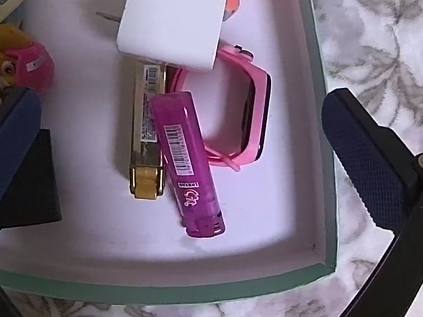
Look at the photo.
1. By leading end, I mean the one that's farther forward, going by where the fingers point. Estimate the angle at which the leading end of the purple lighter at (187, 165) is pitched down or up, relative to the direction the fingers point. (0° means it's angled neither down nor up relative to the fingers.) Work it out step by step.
Ends: upper (168, 91); lower (206, 238)
Axis, lower to upper (right, down, forward): [-0.21, -0.88, -0.43]
Fingers: [-0.09, -0.69, 0.72]
Result: 71 degrees up
